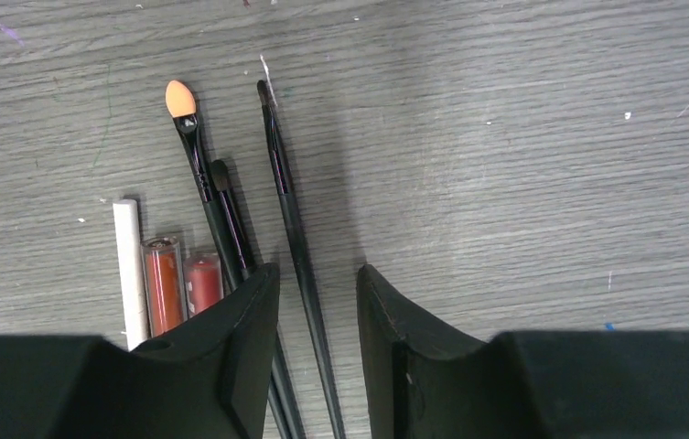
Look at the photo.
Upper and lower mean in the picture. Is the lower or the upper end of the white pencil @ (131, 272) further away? the lower end
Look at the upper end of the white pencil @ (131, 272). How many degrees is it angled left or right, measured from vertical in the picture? 6° left
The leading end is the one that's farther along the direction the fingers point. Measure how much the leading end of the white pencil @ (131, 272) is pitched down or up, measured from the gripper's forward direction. 58° up
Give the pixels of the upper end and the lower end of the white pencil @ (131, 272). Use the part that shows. (124, 199) and (138, 348)
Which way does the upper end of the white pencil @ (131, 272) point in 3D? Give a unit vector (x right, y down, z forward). [0.08, -0.95, -0.30]
